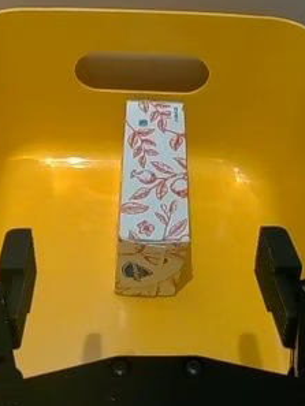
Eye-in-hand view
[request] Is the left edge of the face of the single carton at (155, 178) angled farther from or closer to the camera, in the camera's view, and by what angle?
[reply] 4 degrees closer
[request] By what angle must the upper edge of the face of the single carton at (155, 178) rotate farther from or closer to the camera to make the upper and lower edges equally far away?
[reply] Turn it 37 degrees closer to the camera
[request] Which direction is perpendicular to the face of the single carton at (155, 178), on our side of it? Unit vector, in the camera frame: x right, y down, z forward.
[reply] x=0.05, y=-0.56, z=-0.83
